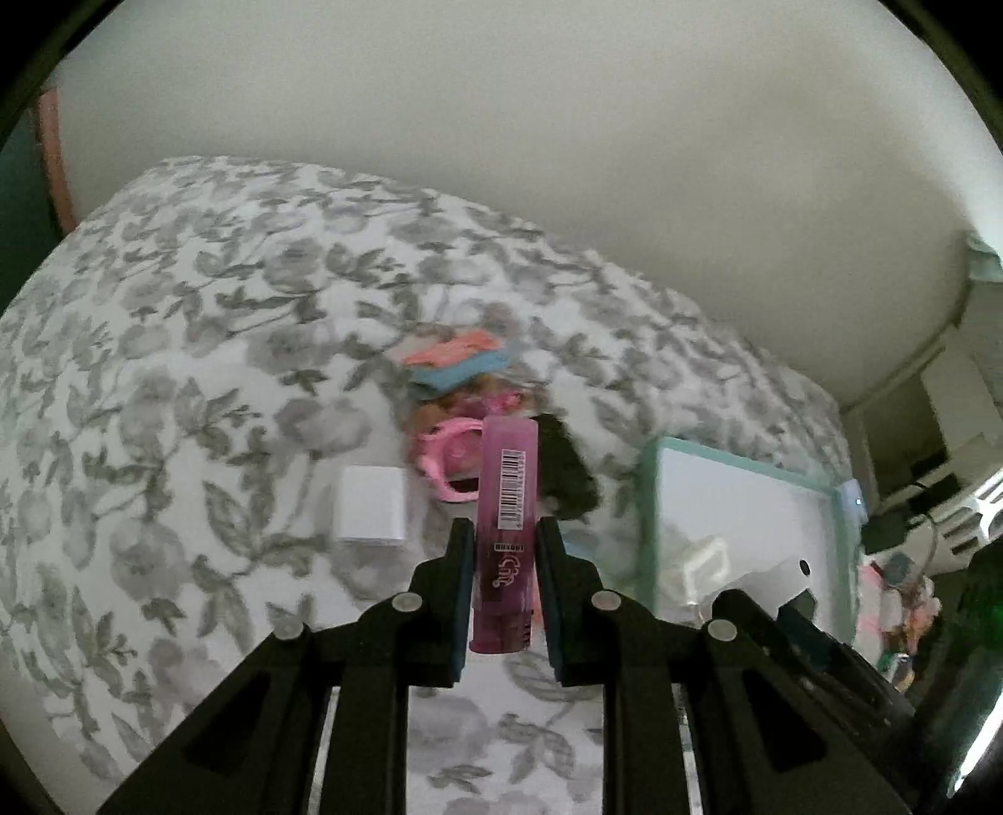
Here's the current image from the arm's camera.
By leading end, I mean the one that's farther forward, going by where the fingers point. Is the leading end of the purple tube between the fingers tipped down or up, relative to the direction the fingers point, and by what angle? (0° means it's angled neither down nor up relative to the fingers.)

64° up

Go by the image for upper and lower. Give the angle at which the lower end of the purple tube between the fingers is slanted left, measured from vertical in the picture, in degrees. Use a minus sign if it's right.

2

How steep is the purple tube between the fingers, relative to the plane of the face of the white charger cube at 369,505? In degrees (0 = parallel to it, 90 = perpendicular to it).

14°

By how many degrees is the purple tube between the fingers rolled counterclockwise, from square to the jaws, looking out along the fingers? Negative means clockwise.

-2

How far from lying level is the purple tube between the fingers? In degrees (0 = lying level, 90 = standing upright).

17°

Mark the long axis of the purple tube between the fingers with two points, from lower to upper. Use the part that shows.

502,654 and 510,416

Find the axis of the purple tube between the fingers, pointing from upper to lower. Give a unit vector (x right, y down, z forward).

[-0.03, 0.97, -0.25]

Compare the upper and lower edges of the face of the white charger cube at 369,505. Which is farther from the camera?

the upper edge

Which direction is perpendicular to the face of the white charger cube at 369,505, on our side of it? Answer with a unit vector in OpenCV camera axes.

[0.22, -0.47, -0.85]

